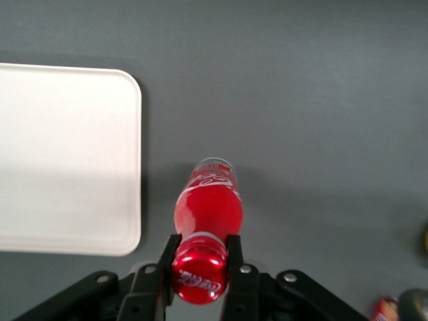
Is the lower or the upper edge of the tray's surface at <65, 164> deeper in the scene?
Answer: Lower
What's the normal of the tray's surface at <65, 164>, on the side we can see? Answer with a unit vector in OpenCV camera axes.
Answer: x=0.01, y=0.14, z=-0.99
